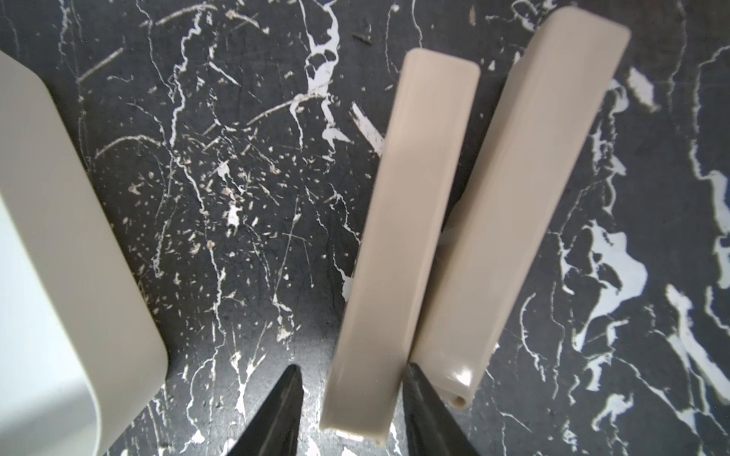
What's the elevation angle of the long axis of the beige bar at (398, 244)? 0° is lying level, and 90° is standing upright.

1 degree.

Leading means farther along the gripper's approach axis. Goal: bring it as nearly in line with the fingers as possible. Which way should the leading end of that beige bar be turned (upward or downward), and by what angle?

Turn it downward by 66 degrees.

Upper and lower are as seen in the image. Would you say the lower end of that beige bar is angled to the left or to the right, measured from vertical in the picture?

To the left.

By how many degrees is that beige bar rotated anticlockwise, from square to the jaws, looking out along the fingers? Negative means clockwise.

-15

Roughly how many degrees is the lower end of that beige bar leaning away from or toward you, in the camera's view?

Away from me by 5 degrees.

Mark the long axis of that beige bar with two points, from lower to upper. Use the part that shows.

(351, 440) and (443, 52)

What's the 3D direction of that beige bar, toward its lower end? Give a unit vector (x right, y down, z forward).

(-0.24, 0.97, 0.03)

